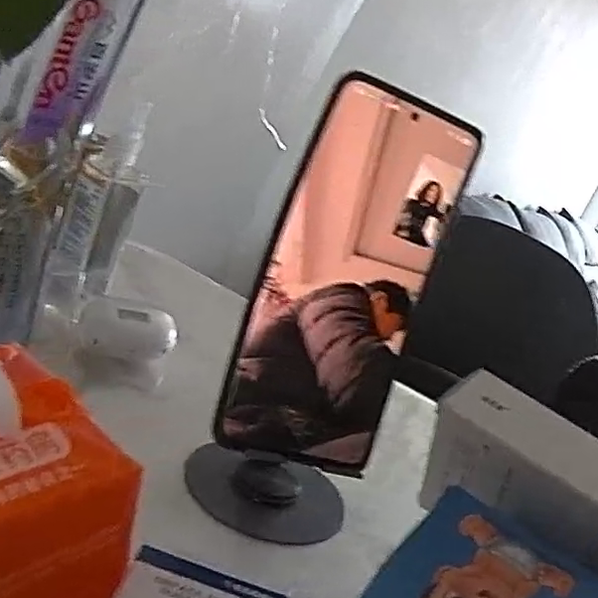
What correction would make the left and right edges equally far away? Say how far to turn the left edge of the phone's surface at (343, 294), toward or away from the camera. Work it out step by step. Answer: Normal (right, down, forward): (0.28, 0.10, -0.95)
Result: turn it 20 degrees away from the camera
